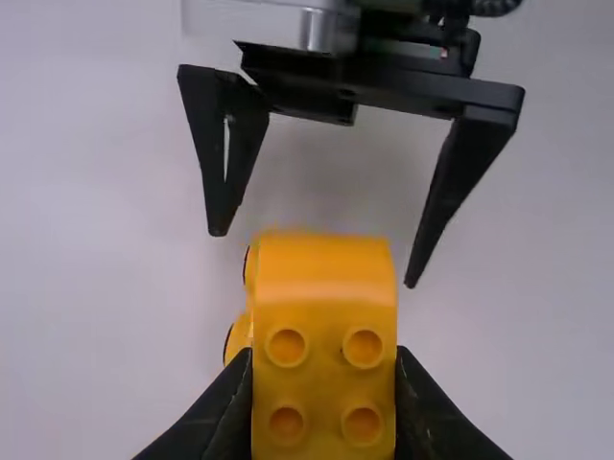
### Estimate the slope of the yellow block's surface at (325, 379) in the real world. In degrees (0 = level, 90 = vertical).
16°

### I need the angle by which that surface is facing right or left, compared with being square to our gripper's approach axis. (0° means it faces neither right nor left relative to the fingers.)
0°

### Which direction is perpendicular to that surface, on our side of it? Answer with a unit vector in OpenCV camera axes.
(-0.02, -0.12, -0.99)

